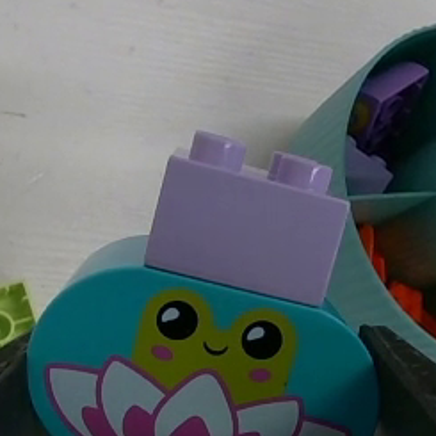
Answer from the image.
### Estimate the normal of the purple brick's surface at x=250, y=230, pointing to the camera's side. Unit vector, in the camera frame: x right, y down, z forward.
(0.01, 0.15, -0.99)

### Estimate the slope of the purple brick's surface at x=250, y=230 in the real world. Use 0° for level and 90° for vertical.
31 degrees

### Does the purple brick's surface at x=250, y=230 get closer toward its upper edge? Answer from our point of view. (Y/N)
Y

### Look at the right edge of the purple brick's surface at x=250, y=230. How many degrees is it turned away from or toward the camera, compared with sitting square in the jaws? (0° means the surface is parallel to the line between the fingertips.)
2 degrees away

